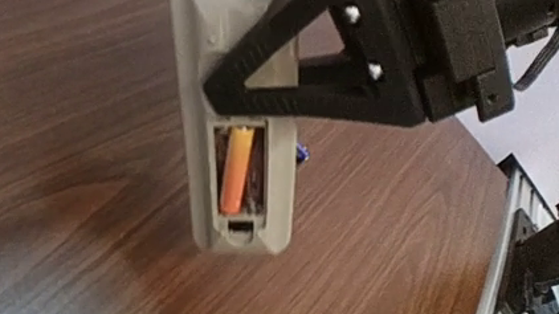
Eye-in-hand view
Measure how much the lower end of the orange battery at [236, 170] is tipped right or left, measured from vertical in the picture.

9° left

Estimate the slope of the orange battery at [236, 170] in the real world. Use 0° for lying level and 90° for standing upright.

59°

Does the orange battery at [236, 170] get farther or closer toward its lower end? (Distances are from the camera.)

Farther

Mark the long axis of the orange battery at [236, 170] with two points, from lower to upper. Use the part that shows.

[228, 215] and [243, 126]

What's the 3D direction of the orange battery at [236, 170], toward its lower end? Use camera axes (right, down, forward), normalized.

(-0.19, 0.91, 0.37)

